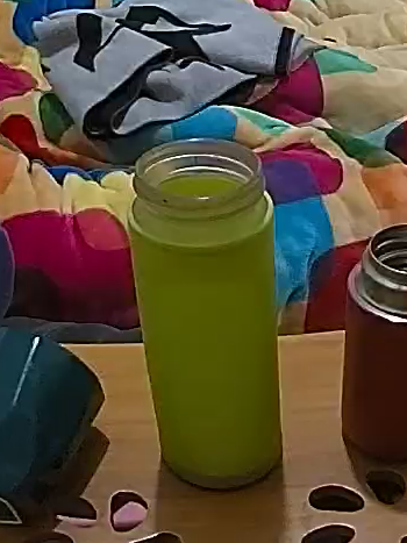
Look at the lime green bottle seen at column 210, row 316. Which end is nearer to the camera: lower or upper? Upper
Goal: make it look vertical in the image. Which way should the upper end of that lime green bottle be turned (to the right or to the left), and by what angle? Turn it right by 5 deg
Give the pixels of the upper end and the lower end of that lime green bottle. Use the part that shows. column 198, row 139 and column 227, row 490
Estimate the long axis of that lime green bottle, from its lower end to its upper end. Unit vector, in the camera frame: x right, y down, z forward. x=-0.05, y=-0.83, z=-0.55
